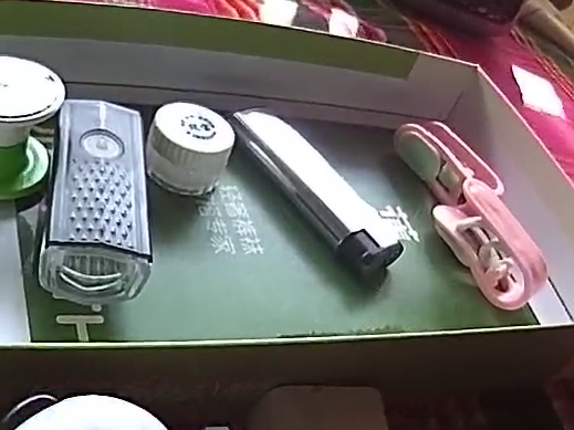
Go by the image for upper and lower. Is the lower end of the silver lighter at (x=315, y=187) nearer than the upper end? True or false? true
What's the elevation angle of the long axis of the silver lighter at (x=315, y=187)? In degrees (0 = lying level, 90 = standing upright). 1°
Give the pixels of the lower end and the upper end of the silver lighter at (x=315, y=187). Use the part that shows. (x=388, y=270) and (x=239, y=108)
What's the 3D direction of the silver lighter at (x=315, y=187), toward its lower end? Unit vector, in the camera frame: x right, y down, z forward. [0.60, 0.69, -0.41]
